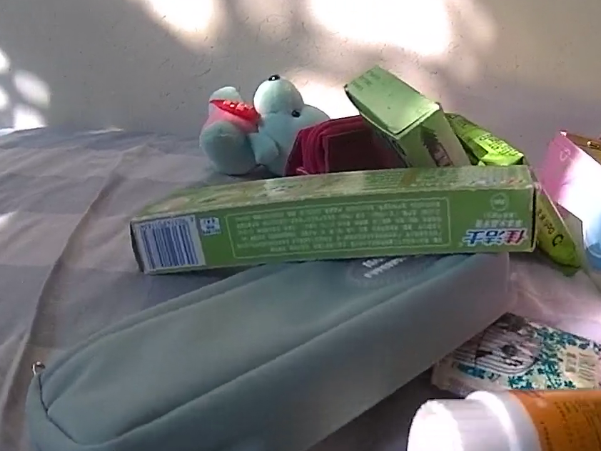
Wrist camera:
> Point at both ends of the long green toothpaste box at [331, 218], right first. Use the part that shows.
[535, 209] and [131, 241]
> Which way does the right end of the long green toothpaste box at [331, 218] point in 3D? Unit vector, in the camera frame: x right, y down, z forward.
x=0.93, y=-0.06, z=-0.35
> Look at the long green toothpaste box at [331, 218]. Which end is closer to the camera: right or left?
right
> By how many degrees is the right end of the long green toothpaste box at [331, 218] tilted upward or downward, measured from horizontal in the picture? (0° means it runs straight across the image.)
up by 5 degrees
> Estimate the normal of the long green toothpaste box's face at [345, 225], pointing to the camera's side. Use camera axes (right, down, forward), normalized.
x=-0.31, y=0.33, z=-0.89
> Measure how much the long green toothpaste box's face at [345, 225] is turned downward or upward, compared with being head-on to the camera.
down by 20 degrees
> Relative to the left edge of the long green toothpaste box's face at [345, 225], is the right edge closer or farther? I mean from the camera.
closer
